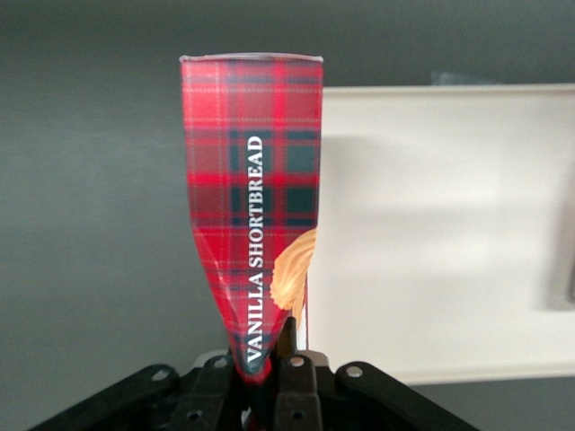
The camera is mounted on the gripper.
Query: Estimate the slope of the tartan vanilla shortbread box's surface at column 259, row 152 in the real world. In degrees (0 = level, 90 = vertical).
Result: 5 degrees.
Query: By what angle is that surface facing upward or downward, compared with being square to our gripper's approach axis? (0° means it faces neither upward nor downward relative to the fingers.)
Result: Down by 1 degree.
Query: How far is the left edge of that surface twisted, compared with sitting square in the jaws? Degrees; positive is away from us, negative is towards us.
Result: 1
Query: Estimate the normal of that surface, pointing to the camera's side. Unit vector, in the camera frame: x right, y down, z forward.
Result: [-0.01, 0.17, -0.99]
